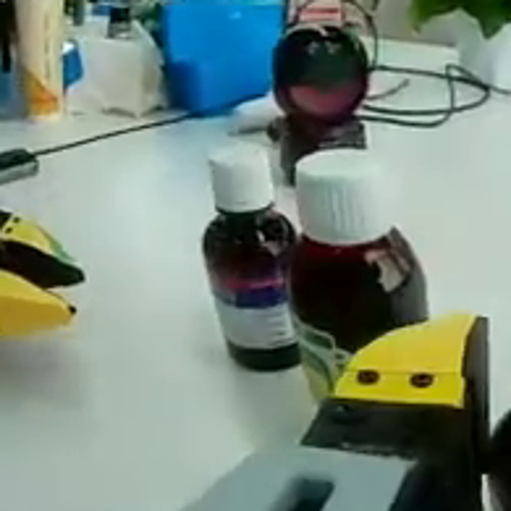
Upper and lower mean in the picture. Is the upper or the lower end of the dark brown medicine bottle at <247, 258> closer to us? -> upper
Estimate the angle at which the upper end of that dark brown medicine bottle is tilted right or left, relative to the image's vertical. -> 6° left
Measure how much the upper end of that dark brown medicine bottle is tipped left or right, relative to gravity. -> 7° right
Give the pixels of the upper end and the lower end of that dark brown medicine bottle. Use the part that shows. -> <241, 145> and <263, 370>
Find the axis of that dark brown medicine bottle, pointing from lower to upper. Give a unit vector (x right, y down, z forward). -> [-0.05, -0.97, -0.25]
